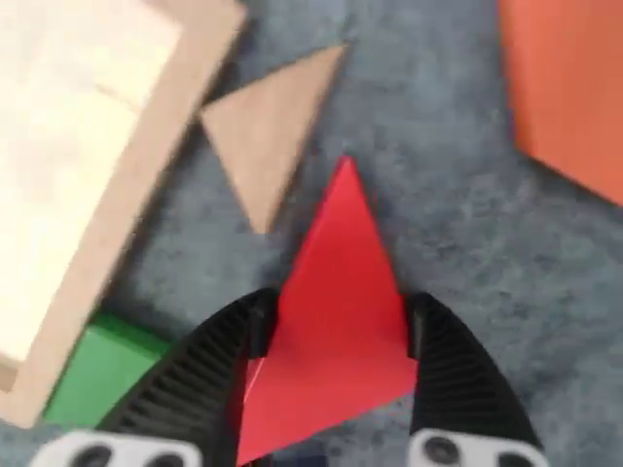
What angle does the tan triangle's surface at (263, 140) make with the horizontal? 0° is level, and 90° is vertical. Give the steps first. Normal (right, down, forward): (-0.04, 0.37, -0.93)
Up: (0.00, 0.34, -0.94)
Result: 3°
